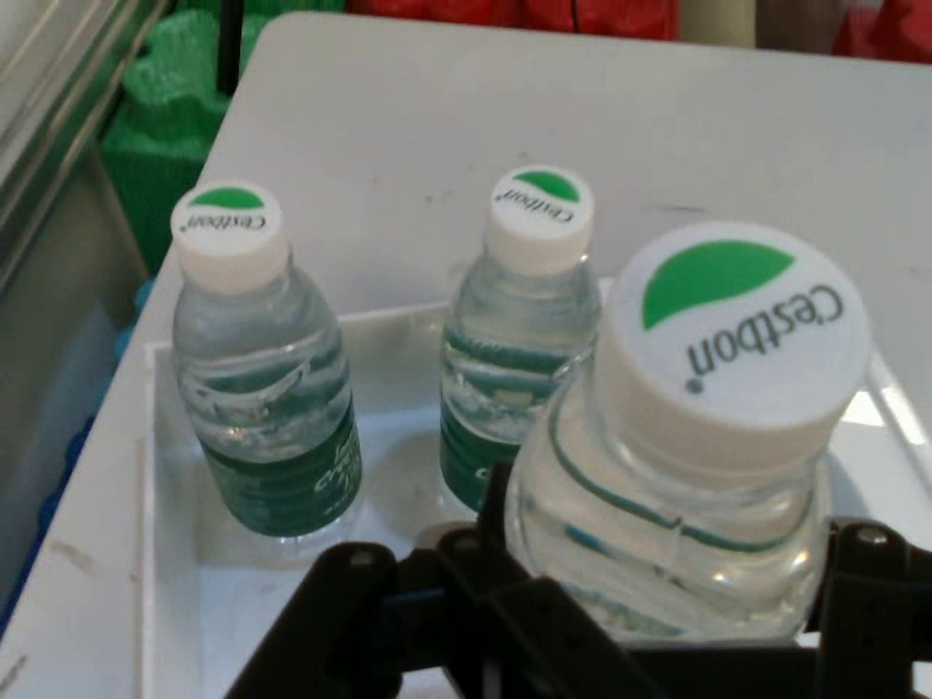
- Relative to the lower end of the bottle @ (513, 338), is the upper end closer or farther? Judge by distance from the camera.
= Closer
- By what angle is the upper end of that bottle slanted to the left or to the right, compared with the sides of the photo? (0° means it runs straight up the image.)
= To the right by 19°
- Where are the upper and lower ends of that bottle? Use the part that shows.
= (570, 171) and (458, 504)
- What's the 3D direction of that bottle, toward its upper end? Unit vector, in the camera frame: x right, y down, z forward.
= x=0.20, y=-0.69, z=-0.69
